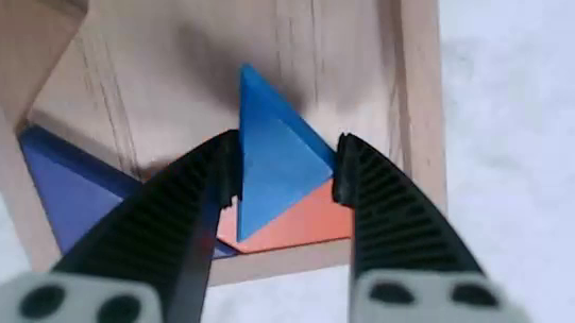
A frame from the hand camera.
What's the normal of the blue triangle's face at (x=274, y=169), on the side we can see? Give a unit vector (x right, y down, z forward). [-0.13, 0.51, -0.85]
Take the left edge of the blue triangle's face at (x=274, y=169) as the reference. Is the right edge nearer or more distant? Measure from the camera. Nearer.
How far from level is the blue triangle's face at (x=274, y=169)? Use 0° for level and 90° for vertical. 14°.
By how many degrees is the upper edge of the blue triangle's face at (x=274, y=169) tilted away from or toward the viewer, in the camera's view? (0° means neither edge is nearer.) Toward by 32°.
